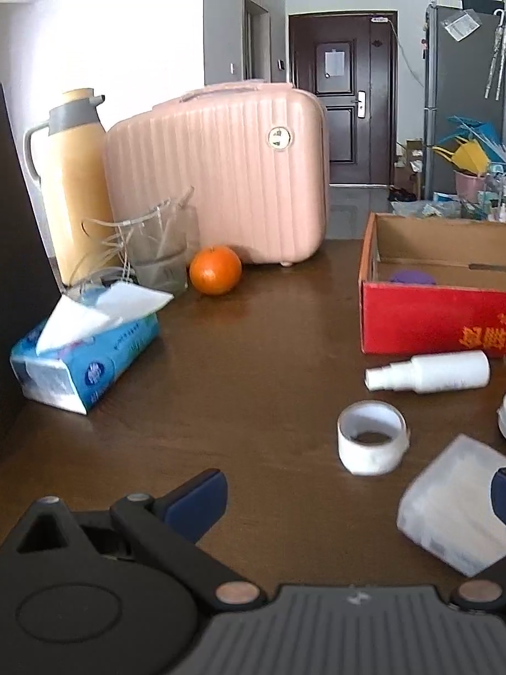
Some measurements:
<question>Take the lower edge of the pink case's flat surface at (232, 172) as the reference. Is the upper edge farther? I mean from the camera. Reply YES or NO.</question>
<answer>NO</answer>
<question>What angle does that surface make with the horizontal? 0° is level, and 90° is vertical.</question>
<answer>89 degrees.</answer>
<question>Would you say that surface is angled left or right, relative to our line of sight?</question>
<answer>Left.</answer>
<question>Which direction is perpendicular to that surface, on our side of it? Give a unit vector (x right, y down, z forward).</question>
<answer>[-0.21, 0.54, -0.81]</answer>
